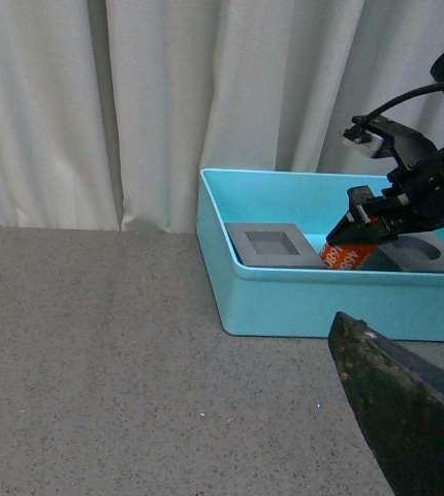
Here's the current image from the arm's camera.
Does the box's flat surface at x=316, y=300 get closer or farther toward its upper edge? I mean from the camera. closer
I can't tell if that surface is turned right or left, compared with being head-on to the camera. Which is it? right
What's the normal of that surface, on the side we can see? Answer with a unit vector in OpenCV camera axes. (0.15, 0.63, -0.76)
